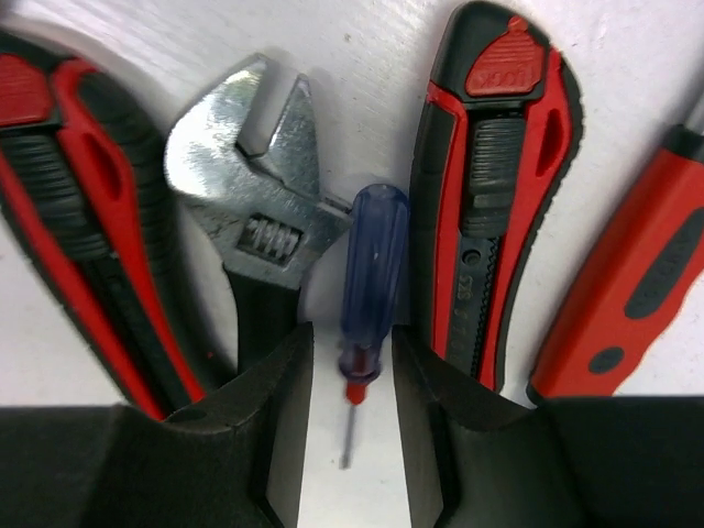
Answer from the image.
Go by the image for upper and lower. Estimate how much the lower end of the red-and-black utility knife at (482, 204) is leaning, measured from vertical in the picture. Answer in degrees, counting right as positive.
-11
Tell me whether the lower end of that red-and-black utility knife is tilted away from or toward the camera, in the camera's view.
Away
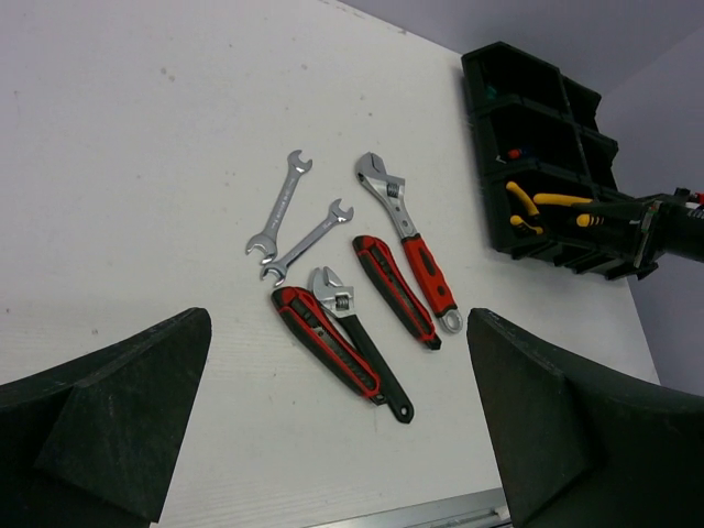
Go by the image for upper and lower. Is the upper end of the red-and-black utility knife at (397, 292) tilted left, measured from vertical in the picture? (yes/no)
Yes
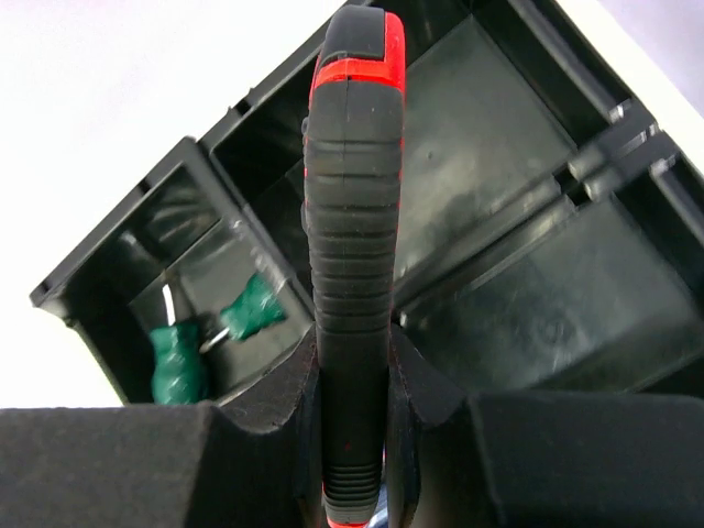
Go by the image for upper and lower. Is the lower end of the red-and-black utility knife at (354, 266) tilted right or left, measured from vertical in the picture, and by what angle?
Left by 1 degree
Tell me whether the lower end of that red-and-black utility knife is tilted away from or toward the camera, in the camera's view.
Away
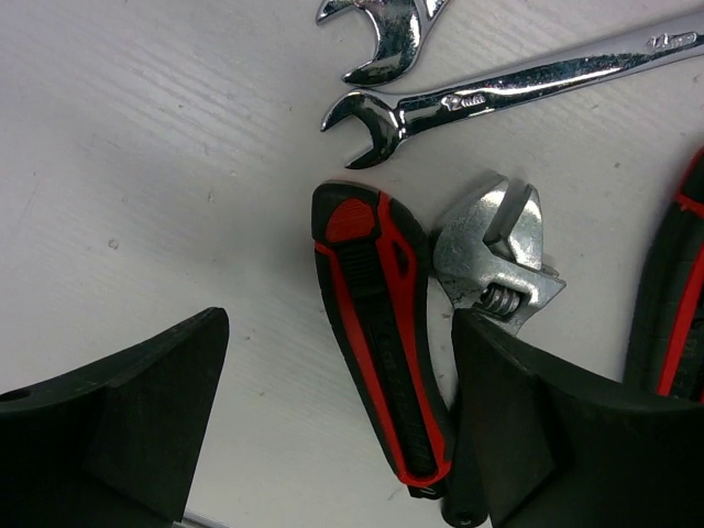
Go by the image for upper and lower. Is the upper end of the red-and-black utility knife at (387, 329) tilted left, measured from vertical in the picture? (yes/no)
Yes
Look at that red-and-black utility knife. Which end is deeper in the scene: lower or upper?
Lower
